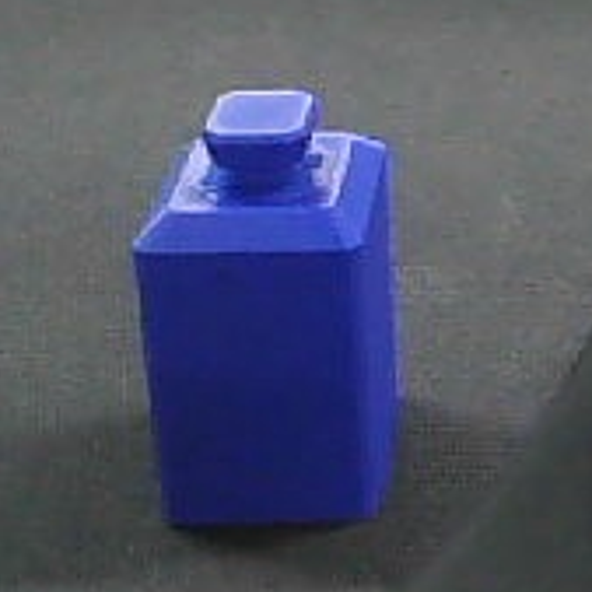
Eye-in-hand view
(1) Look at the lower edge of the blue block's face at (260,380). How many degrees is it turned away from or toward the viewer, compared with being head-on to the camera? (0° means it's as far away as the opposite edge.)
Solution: 34° away from the viewer
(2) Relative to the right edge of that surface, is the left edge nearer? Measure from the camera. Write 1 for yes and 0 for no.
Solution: 0
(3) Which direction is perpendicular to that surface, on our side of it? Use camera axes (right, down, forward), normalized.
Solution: x=-0.15, y=0.52, z=-0.84
